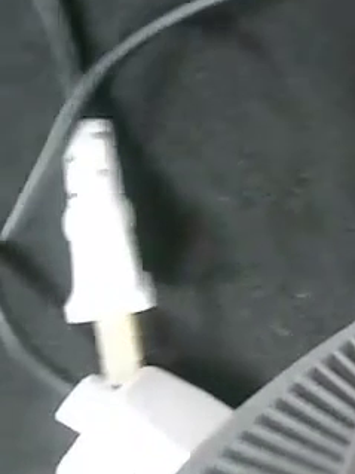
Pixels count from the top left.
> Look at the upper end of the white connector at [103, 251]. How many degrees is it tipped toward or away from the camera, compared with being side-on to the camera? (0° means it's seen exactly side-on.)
Toward by 1 deg
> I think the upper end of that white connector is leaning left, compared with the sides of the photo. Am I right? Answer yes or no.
Yes
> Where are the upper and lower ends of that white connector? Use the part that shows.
[81, 120] and [124, 382]
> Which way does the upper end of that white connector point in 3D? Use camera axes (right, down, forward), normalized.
[-0.15, -0.99, -0.01]
